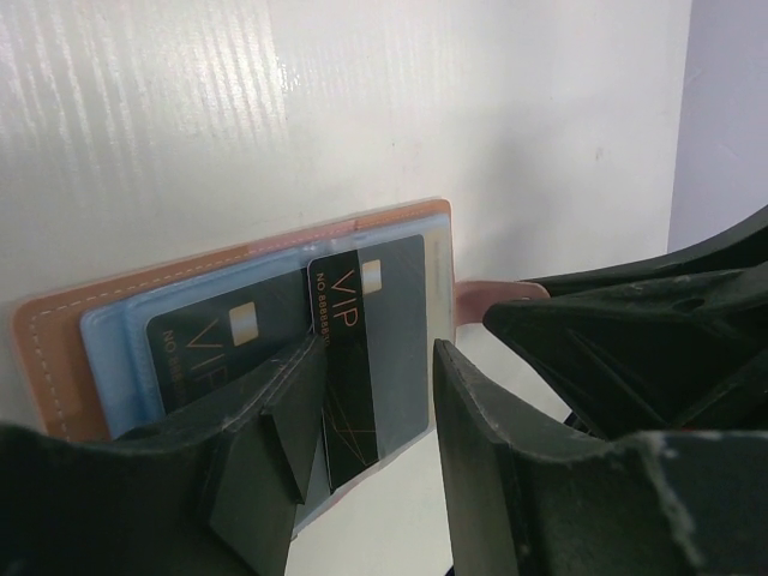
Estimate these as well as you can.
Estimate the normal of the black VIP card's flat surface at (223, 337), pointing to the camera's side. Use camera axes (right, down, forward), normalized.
x=0.74, y=0.14, z=-0.66
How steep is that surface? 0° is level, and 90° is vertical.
1°
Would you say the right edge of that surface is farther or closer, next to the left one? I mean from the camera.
Farther
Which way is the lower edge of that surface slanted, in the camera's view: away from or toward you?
Away
